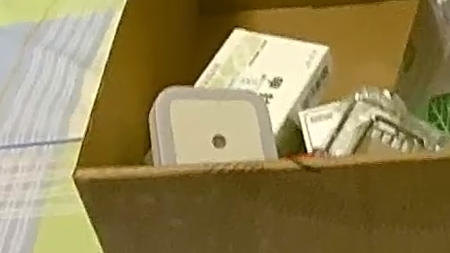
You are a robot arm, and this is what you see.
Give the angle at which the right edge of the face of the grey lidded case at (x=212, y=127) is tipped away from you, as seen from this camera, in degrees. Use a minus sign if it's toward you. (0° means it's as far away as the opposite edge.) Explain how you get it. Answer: Normal (right, down, forward): [0.30, -0.44, -0.85]
Result: 18
